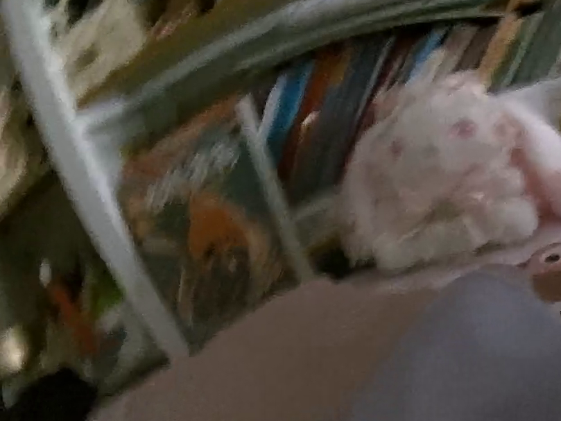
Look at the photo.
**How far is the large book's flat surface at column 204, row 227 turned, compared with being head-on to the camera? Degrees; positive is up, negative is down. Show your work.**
Normal (right, down, forward): [-0.39, 0.16, -0.91]
Result: -13

